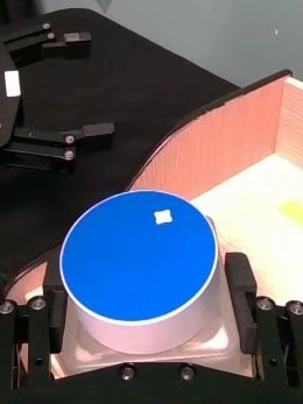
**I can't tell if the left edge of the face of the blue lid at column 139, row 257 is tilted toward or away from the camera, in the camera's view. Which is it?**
away

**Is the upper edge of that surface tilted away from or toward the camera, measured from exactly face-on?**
away

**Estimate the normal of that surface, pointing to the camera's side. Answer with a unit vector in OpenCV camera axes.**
[-0.12, -0.70, -0.71]

